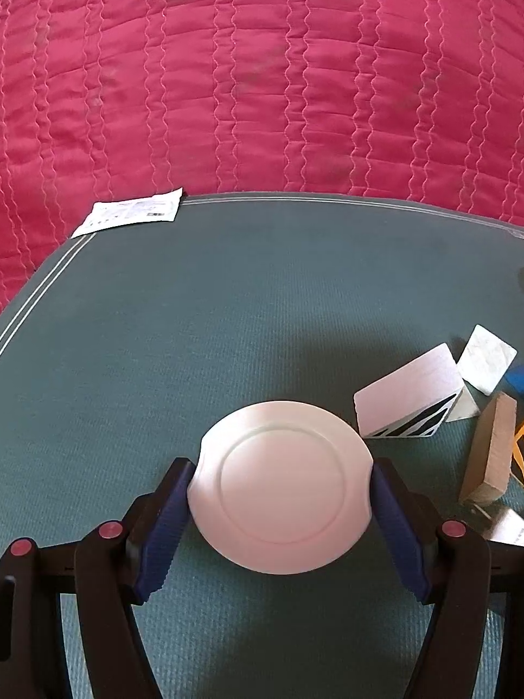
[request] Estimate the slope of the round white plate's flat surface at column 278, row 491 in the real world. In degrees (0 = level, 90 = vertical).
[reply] 5°.
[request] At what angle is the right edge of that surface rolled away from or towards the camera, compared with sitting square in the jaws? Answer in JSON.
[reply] {"direction": "away", "degrees": 1}
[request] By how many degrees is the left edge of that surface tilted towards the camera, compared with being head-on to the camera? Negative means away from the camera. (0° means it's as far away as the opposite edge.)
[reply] 0
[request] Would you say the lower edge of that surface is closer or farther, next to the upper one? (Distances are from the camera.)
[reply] Closer.
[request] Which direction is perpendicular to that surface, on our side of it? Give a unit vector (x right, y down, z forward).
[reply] (-0.03, -0.67, -0.74)
